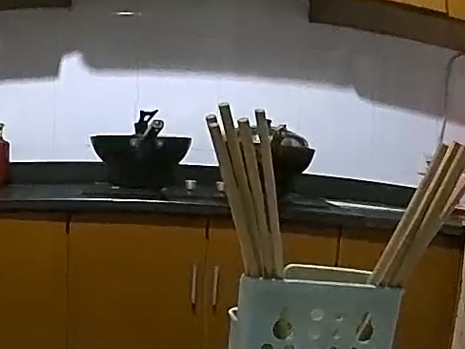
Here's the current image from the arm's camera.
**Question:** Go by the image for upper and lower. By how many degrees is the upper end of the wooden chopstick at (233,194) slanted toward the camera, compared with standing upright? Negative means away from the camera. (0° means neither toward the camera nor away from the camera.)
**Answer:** 24

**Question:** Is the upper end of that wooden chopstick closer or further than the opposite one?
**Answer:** Closer.

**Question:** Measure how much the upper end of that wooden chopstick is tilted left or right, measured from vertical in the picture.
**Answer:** 15° left.

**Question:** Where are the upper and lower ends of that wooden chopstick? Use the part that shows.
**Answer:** (211,114) and (253,275)

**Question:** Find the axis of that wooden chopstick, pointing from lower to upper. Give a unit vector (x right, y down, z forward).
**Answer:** (-0.22, -0.90, -0.38)

